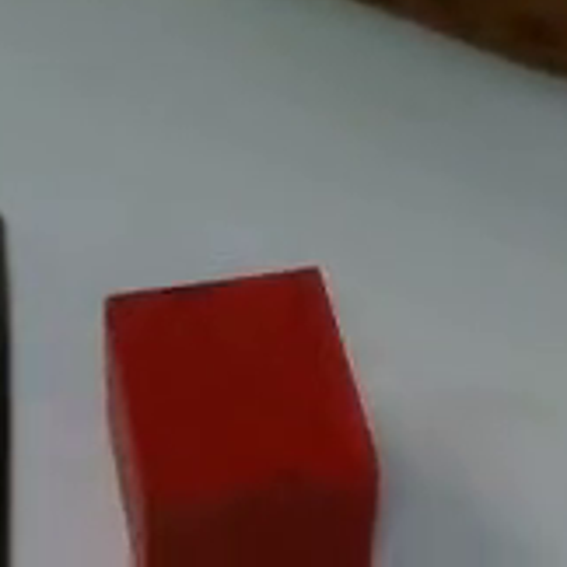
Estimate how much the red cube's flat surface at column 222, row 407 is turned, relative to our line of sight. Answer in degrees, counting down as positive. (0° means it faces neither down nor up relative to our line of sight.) -34
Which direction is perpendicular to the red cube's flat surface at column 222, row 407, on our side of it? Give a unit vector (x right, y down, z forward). (0.05, -0.60, -0.79)
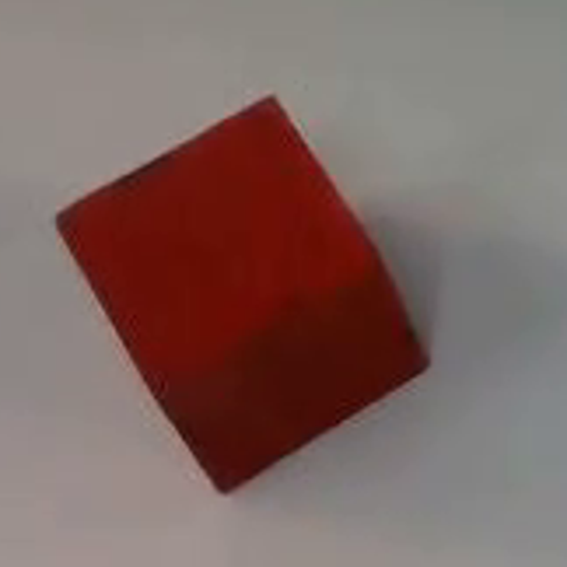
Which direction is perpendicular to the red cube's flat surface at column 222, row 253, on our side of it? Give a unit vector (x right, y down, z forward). (-0.27, -0.51, -0.82)
